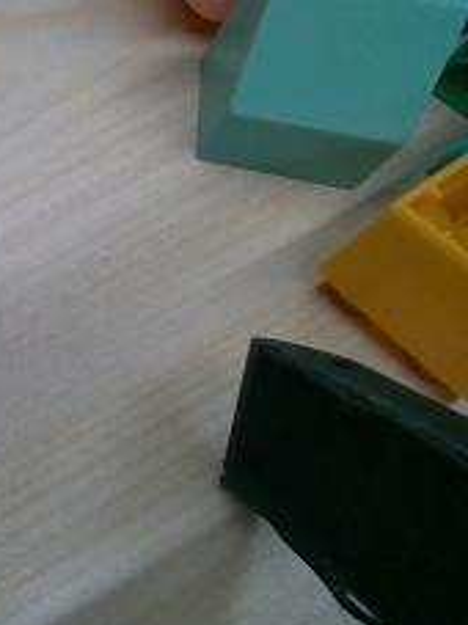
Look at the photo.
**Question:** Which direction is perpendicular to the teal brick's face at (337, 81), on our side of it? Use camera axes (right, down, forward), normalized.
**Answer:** [0.30, 0.30, -0.91]

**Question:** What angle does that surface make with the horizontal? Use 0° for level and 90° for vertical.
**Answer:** 46 degrees

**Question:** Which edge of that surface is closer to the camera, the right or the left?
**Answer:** the left edge

